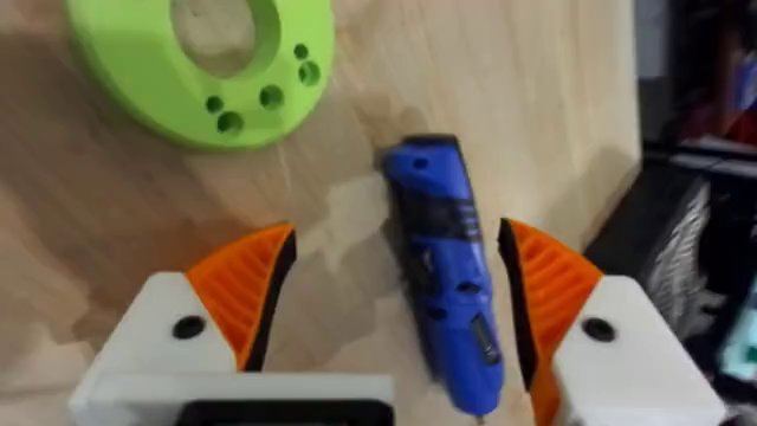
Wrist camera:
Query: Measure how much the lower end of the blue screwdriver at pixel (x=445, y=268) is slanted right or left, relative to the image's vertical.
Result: 11° right.
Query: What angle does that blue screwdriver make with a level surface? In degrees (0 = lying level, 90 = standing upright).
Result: 4°.
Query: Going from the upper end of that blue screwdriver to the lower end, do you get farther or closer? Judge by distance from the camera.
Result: Farther.
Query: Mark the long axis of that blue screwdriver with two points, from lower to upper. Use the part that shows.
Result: (x=474, y=417) and (x=418, y=134)
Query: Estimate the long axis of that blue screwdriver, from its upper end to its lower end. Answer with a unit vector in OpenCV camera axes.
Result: [0.23, 0.89, 0.39]
